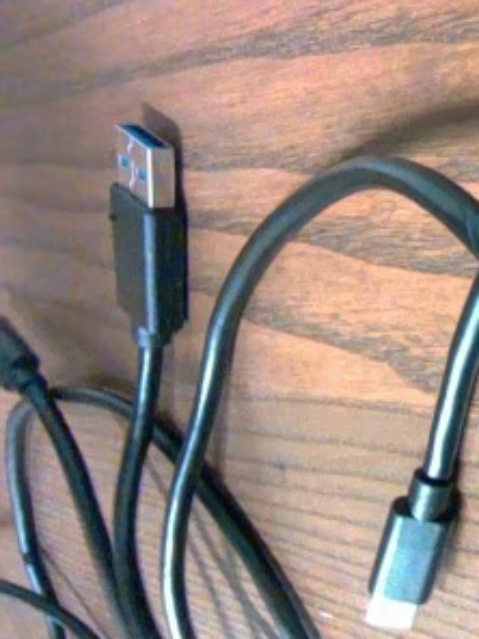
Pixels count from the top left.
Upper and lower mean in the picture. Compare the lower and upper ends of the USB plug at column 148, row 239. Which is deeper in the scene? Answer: lower
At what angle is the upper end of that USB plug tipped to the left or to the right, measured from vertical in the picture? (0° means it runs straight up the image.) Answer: left by 5 degrees
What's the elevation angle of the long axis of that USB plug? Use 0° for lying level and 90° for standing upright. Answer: 2 degrees
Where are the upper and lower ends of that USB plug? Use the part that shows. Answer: column 137, row 126 and column 158, row 345
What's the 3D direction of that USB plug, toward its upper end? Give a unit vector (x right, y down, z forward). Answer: [-0.01, -0.93, -0.37]
